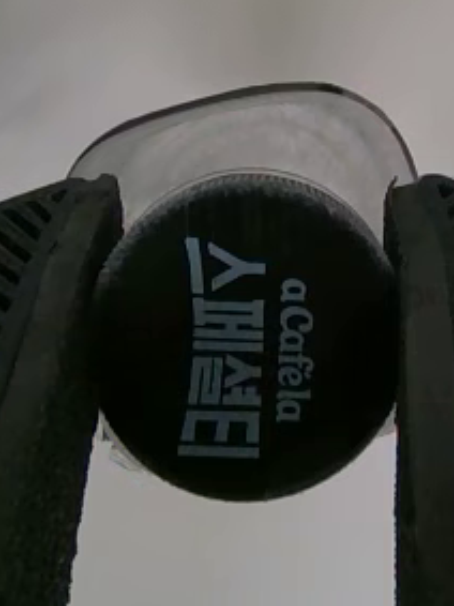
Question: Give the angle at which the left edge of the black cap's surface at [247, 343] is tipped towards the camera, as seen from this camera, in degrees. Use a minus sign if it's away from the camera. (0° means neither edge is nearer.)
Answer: -3

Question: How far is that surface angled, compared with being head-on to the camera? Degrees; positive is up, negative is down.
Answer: -19

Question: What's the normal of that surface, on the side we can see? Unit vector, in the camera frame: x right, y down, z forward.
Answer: x=-0.08, y=0.29, z=-0.96

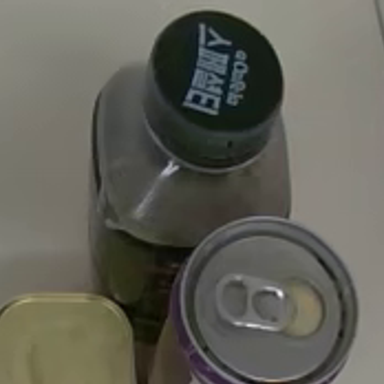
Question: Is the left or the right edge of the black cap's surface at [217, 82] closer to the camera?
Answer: left

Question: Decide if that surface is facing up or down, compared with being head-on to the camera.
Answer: up

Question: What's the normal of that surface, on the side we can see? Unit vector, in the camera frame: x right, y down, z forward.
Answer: x=0.13, y=-0.43, z=-0.89

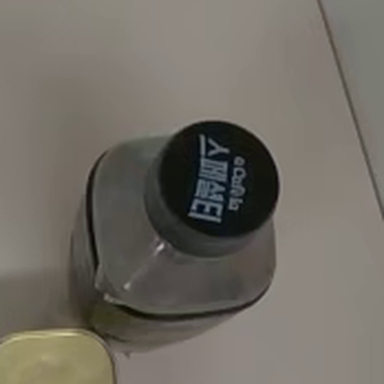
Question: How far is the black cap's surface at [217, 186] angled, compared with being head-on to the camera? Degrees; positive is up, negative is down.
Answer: 19

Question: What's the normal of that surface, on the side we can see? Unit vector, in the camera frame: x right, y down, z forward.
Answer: x=0.22, y=-0.30, z=-0.93

